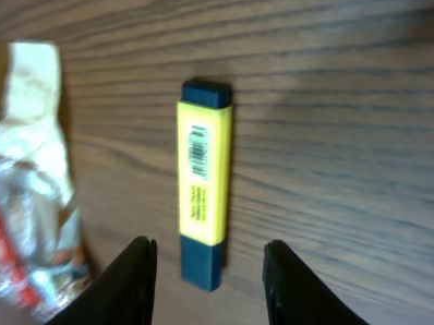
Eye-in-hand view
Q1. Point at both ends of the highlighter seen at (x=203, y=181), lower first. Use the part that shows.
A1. (x=203, y=290) and (x=204, y=80)

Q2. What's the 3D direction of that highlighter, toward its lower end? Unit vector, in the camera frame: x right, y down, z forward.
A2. x=-0.02, y=0.87, z=0.49

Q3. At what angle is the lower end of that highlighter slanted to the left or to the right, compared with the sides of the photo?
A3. 0 deg

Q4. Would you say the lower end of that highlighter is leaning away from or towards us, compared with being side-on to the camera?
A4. away from us

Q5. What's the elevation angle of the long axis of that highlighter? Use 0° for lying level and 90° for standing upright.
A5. 1 deg

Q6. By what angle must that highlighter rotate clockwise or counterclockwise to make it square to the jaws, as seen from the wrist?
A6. turn it 1 deg counterclockwise

